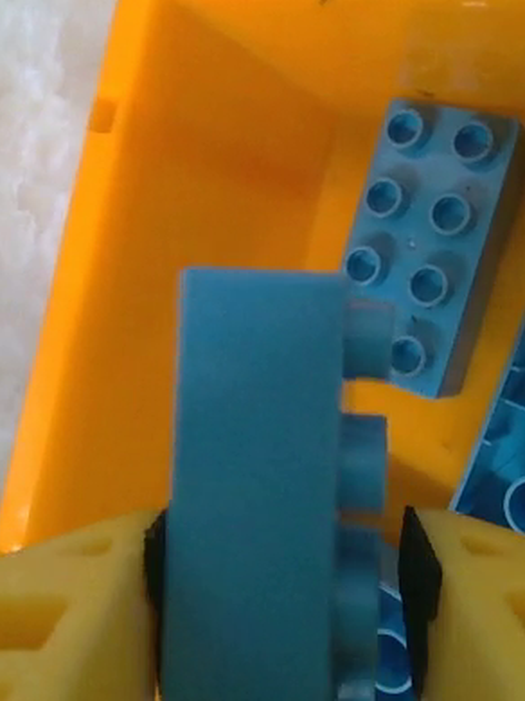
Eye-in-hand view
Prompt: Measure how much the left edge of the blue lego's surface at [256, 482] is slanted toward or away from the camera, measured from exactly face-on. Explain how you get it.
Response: Normal (right, down, forward): [-0.09, 0.07, -0.99]
Result: Away by 6°.

